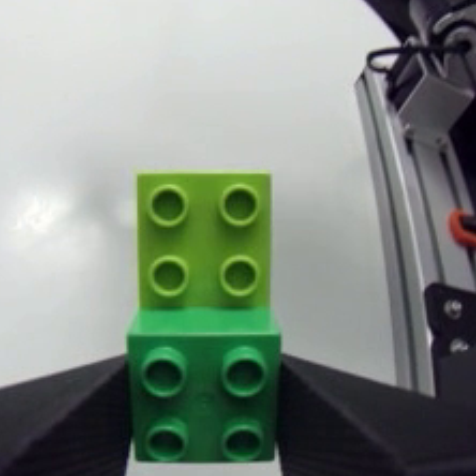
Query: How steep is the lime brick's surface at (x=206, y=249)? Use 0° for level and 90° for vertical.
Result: 28 degrees
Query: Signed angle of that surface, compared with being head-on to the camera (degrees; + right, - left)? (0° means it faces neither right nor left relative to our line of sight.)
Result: 0
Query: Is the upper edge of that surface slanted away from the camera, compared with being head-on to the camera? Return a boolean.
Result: true
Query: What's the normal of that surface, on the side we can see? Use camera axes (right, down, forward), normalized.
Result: [0.06, -0.18, -0.98]
